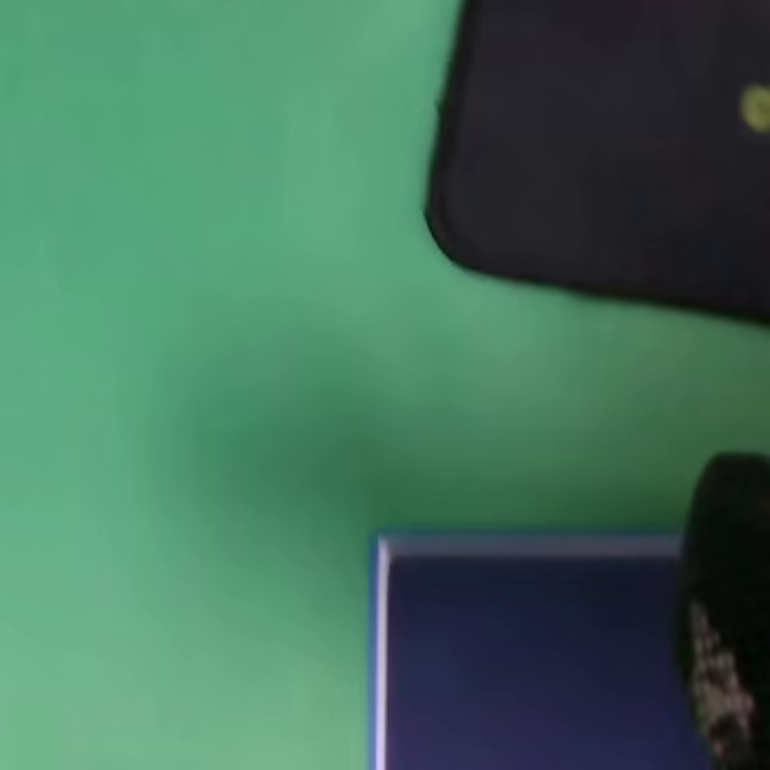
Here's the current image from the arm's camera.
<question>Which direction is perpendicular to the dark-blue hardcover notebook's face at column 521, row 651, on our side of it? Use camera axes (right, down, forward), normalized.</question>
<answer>x=0.22, y=0.26, z=-0.94</answer>
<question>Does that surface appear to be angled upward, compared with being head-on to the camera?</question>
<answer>No.</answer>
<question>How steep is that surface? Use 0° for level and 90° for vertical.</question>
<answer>7°.</answer>
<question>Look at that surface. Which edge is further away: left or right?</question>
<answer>The right edge.</answer>
